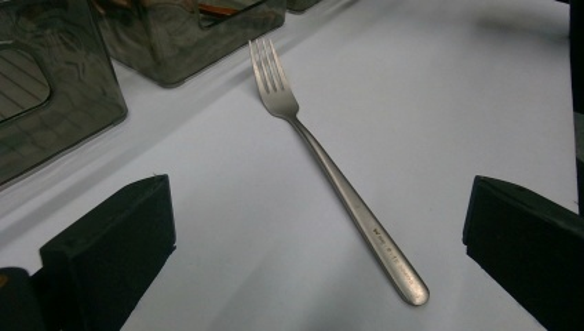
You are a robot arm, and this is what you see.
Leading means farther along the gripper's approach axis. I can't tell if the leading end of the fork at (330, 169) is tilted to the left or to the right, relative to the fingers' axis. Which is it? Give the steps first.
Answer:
Ends: upper (243, 45); lower (423, 304)
Axis, lower to upper (right, down, forward): [-0.44, -0.72, 0.54]
Fingers: [0.00, -0.30, 0.95]
Result: to the left
